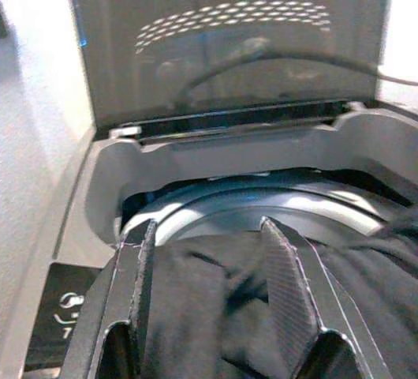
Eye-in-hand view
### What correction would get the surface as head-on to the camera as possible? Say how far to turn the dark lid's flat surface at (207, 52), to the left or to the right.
Turn it to the left by 10°.

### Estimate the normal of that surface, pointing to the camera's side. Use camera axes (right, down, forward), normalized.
(0.18, 0.42, -0.89)

